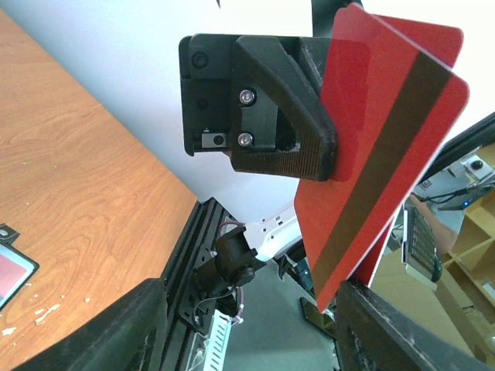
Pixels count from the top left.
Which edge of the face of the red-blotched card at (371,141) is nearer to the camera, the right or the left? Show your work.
Normal (right, down, forward): x=-0.99, y=0.03, z=-0.14
Result: the right edge
